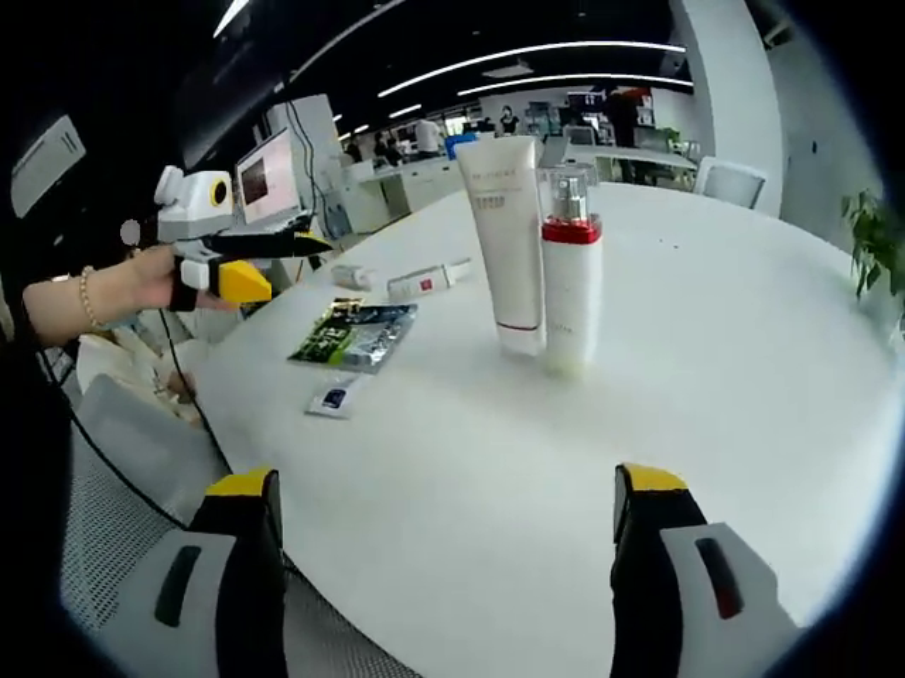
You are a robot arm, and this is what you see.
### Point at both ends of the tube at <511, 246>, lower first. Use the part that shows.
<520, 356> and <494, 138>

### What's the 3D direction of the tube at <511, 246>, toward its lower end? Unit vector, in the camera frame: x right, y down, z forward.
[0.18, 0.81, 0.56]

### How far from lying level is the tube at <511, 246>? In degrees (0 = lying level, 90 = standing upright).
86°

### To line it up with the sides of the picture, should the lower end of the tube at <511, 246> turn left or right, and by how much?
turn it left by 7°

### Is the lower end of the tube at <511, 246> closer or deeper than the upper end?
deeper

